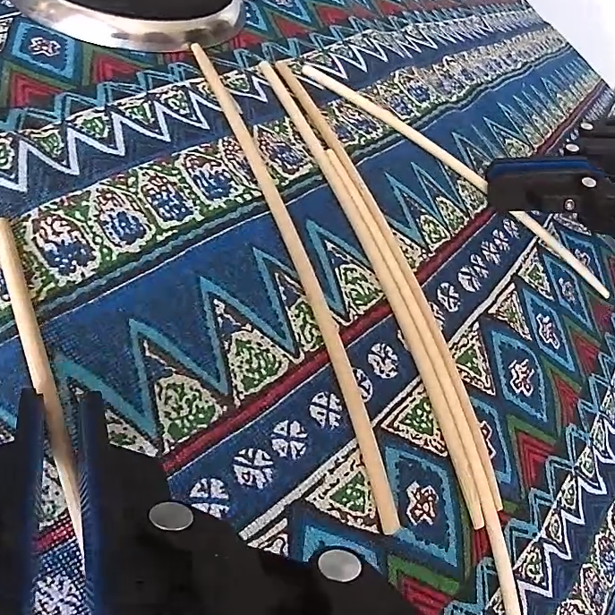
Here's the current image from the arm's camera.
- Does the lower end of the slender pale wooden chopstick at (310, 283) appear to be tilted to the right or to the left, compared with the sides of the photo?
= right
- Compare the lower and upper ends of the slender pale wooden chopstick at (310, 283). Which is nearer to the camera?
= lower
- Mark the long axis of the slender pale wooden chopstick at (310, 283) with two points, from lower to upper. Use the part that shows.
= (391, 534) and (193, 44)
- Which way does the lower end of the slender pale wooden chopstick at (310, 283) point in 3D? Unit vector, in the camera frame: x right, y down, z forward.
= x=0.36, y=0.88, z=-0.32
